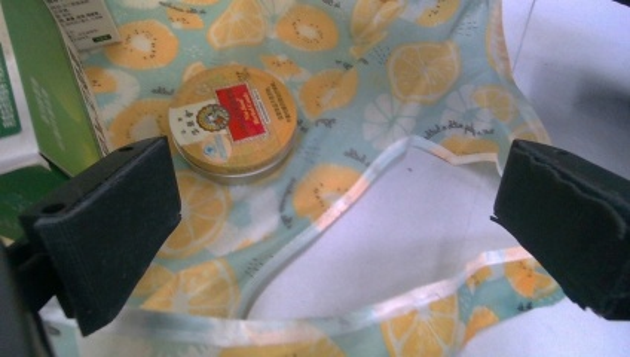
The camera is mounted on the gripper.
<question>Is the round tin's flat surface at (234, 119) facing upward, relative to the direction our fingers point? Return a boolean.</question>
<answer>True</answer>
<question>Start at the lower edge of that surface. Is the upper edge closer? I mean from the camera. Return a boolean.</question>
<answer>False</answer>
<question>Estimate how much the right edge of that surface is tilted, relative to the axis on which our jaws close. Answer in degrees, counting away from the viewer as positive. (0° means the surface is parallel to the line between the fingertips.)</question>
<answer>9</answer>
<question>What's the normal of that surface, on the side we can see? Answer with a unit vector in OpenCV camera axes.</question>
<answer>x=0.15, y=-0.41, z=-0.90</answer>
